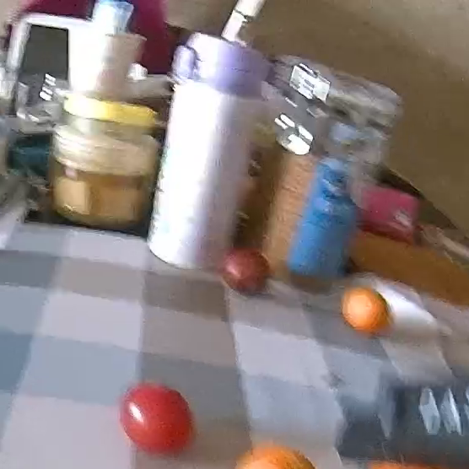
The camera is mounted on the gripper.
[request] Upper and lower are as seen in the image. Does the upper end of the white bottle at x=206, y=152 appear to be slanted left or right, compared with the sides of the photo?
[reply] right
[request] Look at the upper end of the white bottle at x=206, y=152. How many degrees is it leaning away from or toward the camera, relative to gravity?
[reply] away by 2°
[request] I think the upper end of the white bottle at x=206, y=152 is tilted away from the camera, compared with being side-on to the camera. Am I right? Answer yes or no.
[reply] no
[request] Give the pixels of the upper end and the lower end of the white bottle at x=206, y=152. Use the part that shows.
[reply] x=228, y=39 and x=181, y=266
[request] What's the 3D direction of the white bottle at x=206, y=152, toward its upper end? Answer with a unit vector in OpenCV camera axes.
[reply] [0.25, -0.92, -0.29]
